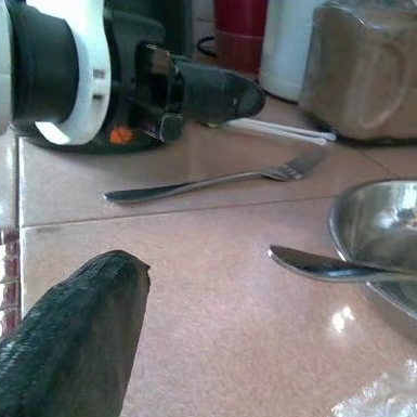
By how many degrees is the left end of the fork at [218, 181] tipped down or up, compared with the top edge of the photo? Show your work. Ends: left [105, 201]; right [327, 163]
Result: Down by 10°
